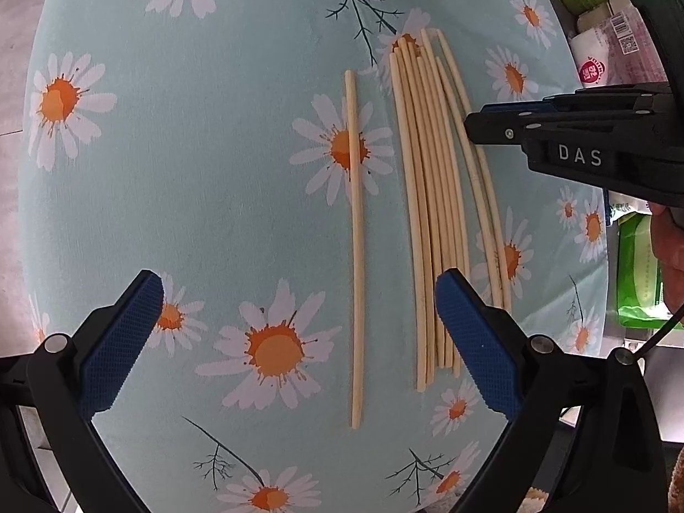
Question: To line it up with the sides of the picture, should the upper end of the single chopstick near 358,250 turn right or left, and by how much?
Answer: Turn it 1° right

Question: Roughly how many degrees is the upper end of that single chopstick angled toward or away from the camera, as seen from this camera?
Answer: 8° toward

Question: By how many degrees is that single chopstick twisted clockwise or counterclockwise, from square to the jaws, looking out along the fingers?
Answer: 2° counterclockwise

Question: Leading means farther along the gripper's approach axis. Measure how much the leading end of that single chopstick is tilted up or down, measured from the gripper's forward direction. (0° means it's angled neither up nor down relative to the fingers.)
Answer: 69° up

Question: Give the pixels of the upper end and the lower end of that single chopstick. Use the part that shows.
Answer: 349,69 and 356,429

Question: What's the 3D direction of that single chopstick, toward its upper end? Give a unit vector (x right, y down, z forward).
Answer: [-0.03, -0.99, -0.12]

